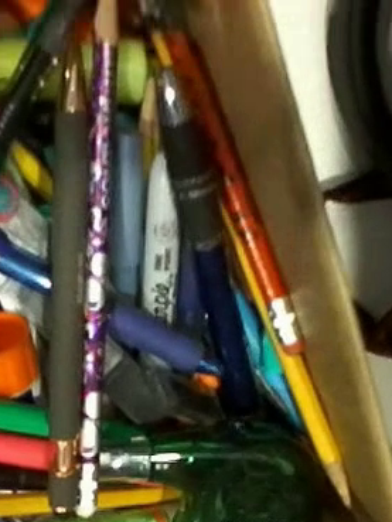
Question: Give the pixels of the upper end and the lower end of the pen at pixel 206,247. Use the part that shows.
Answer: 163,67 and 246,415

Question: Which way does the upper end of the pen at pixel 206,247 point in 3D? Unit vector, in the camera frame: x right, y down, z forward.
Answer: x=-0.23, y=-0.86, z=-0.45

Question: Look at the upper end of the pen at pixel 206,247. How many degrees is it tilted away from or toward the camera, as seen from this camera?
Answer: Toward by 27°

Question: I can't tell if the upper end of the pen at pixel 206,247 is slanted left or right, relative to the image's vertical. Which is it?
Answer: Left

